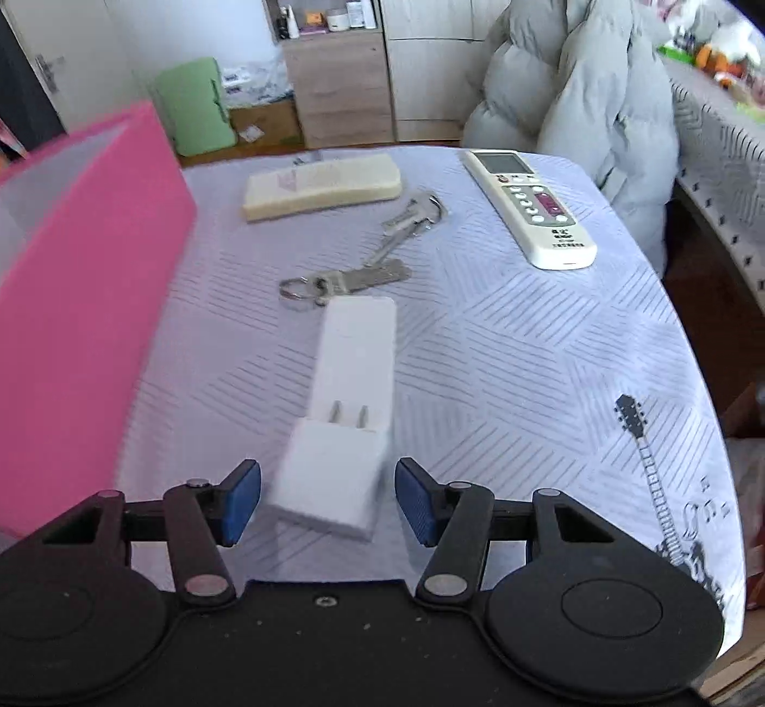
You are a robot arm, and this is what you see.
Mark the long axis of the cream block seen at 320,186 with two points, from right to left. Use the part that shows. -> 400,173 and 240,204
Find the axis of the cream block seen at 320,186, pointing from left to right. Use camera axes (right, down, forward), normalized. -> (0.98, -0.18, 0.07)
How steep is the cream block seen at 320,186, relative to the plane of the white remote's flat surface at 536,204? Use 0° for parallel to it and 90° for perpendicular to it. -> 1 degree.
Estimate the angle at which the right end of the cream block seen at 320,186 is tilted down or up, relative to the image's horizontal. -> Up by 11 degrees.
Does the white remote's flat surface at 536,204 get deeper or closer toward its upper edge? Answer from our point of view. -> Deeper.
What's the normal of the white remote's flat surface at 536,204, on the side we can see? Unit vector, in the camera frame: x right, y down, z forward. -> (-0.03, -0.58, -0.81)
